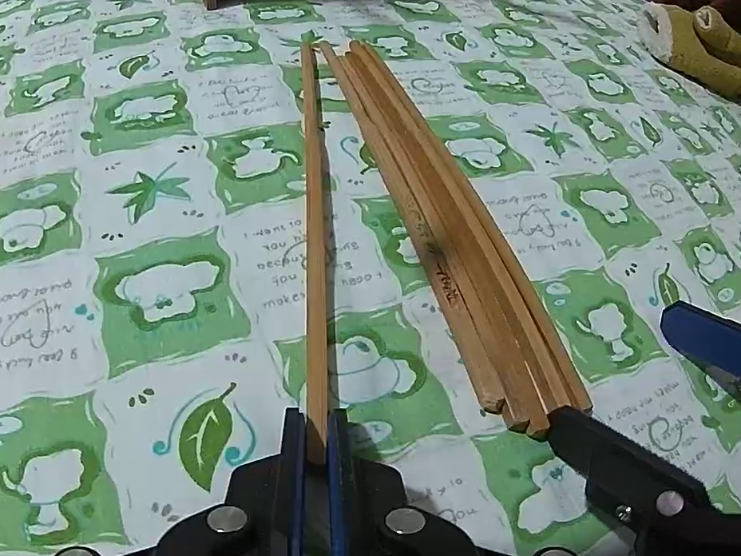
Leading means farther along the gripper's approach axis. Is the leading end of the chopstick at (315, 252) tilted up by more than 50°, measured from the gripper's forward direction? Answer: No
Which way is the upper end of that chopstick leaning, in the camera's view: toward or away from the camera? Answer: Away from the camera
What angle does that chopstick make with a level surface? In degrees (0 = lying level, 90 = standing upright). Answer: 0°
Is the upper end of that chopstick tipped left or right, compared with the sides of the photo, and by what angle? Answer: 1° left
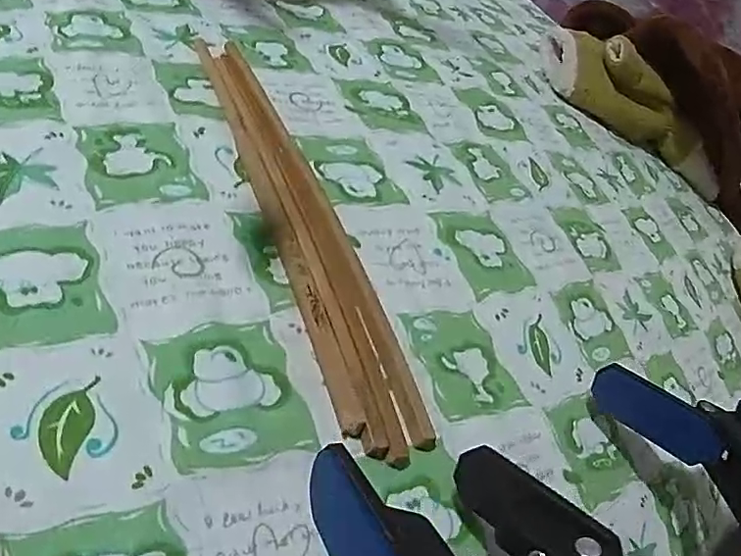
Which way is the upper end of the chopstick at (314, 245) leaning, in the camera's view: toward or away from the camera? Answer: Away from the camera
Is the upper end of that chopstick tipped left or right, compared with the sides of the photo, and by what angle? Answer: 24° left
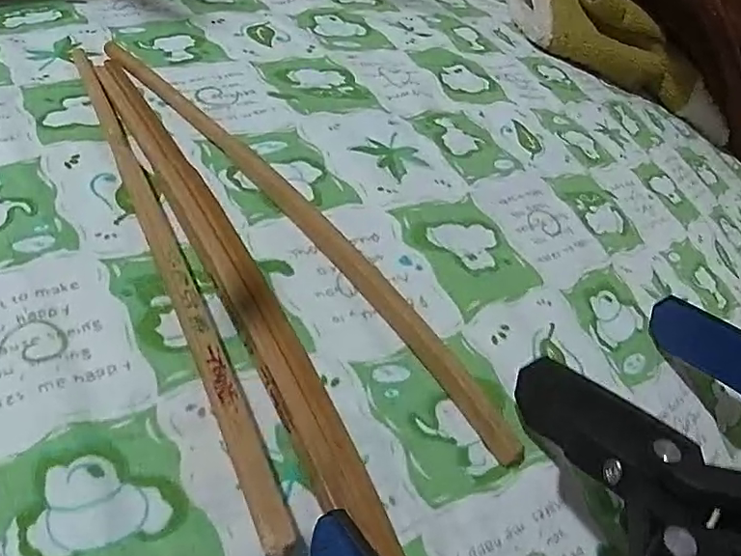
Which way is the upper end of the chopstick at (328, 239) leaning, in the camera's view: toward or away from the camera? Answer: Away from the camera
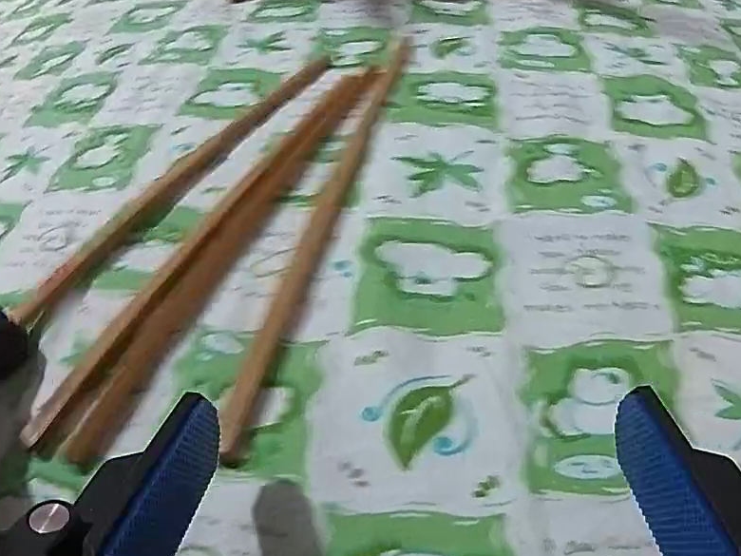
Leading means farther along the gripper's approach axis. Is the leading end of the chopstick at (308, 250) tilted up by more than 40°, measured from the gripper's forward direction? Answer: No
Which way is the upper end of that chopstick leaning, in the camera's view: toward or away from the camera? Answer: Away from the camera
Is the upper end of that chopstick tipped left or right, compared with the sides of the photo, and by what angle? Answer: 24° right
